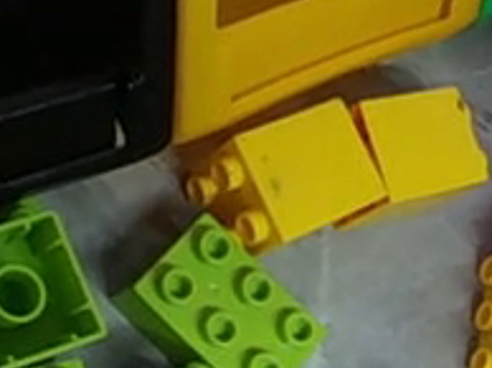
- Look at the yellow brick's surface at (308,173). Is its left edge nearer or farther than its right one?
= nearer
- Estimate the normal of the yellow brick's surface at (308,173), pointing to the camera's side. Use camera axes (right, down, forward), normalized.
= [0.46, -0.26, -0.85]
